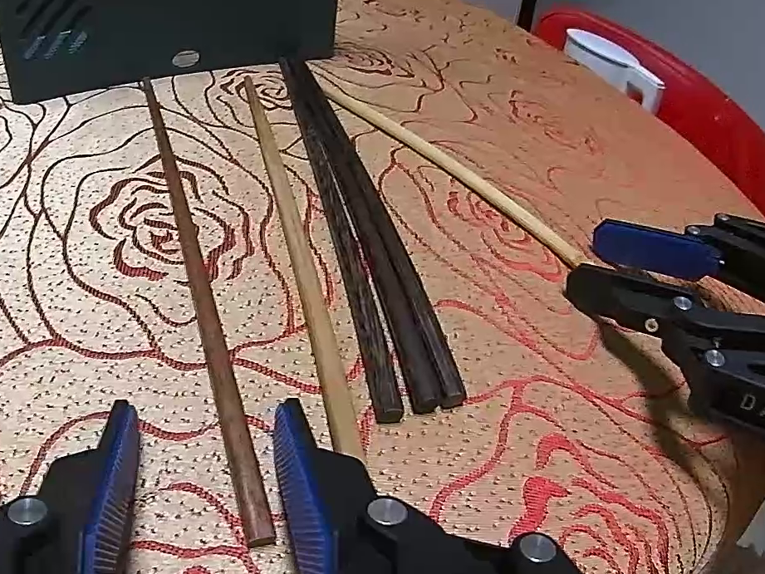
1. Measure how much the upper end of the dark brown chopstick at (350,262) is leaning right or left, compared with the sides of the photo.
Left by 16°.
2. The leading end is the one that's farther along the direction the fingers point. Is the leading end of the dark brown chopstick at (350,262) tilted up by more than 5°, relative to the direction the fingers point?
Yes.
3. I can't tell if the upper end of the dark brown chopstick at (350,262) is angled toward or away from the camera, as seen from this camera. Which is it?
Away.
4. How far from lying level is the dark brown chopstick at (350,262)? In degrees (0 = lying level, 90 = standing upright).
1°.
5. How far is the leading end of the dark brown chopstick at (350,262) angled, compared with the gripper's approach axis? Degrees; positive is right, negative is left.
1
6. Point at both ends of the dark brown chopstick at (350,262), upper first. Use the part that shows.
(298,104) and (392,423)
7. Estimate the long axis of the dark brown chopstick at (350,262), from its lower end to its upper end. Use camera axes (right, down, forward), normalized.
[-0.23, -0.70, 0.67]
